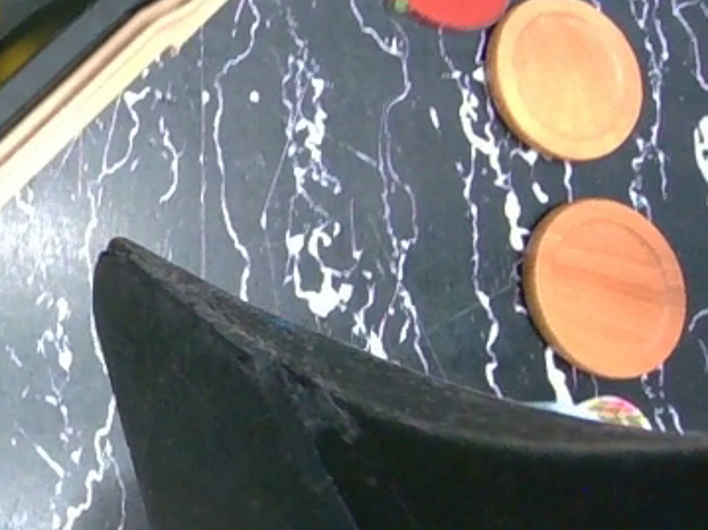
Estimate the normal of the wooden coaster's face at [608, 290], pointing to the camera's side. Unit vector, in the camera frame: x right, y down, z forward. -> [0.62, -0.03, -0.79]
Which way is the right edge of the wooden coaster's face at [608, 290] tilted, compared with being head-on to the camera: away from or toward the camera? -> away
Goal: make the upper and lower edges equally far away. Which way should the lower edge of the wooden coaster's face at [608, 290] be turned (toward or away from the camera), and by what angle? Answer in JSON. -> {"turn": "away", "degrees": 2}
